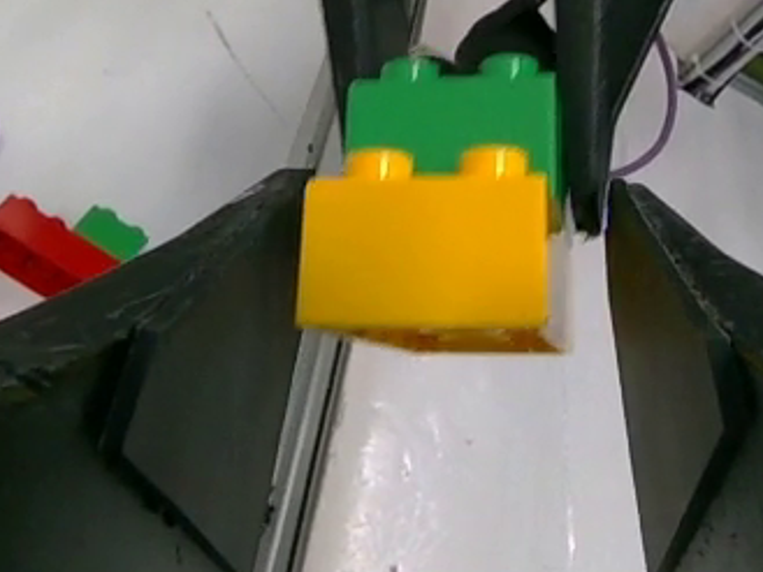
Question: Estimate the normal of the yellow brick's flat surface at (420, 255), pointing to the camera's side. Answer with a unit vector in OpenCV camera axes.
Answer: x=-0.22, y=-0.17, z=-0.96

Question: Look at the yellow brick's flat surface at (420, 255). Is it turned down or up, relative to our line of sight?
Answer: Up.

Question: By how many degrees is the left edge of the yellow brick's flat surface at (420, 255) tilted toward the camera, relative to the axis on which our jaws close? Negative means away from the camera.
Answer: -6

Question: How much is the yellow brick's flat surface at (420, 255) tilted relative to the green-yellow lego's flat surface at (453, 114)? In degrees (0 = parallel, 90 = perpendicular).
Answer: 3 degrees.

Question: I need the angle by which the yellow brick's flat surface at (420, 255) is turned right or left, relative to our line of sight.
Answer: Left by 10 degrees.

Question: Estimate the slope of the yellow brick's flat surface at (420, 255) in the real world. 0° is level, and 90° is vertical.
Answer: 45 degrees.

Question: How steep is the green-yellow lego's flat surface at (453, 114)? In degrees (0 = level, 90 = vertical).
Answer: 43 degrees.

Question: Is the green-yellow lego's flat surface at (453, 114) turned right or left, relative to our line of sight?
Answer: Left.

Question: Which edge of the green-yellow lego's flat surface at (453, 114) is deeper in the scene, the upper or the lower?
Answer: Upper.

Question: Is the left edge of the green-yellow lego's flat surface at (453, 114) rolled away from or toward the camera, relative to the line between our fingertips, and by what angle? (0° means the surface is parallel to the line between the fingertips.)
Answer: Away by 6 degrees.

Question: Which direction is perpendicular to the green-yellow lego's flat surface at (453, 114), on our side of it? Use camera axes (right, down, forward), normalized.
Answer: x=-0.21, y=-0.23, z=-0.95

